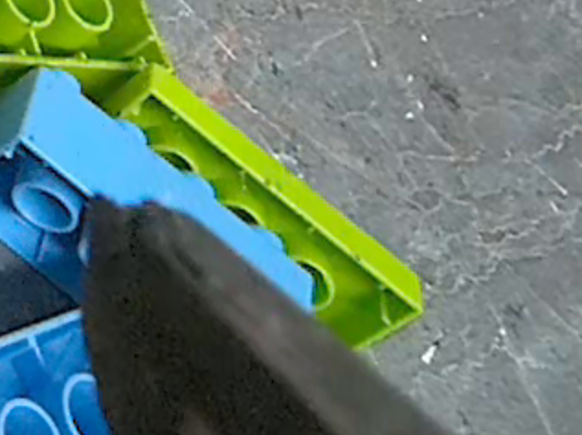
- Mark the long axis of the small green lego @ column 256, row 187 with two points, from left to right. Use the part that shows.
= column 121, row 68 and column 411, row 324
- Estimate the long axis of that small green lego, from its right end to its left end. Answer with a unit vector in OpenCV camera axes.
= x=-0.71, y=-0.61, z=-0.35
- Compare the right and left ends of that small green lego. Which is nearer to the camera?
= left
